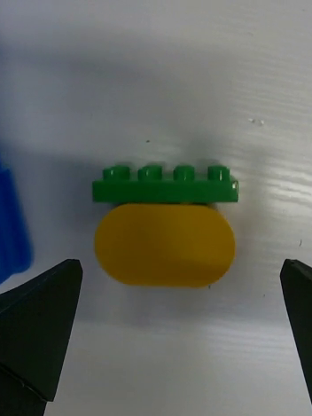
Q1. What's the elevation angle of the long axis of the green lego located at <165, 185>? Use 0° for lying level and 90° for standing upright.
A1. 2 degrees

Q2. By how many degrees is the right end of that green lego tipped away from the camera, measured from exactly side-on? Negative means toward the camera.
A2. -3

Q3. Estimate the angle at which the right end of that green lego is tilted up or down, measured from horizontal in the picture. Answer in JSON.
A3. {"direction": "none", "degrees": 0}

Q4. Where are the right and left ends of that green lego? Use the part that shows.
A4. <238, 185> and <92, 186>

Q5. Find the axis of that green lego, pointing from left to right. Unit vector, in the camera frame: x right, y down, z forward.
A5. x=1.00, y=-0.01, z=-0.07

